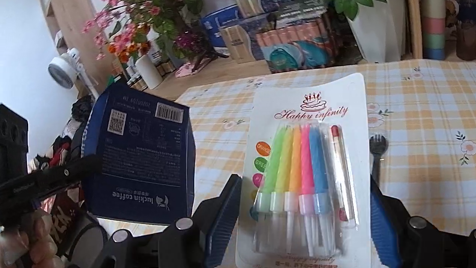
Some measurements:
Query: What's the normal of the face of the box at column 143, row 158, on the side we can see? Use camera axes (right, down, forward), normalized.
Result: [0.59, -0.35, -0.73]
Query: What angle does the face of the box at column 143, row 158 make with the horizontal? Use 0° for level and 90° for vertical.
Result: 66 degrees
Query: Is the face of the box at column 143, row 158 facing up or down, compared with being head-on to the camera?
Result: up
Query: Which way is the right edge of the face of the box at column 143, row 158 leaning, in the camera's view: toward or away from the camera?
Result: away from the camera
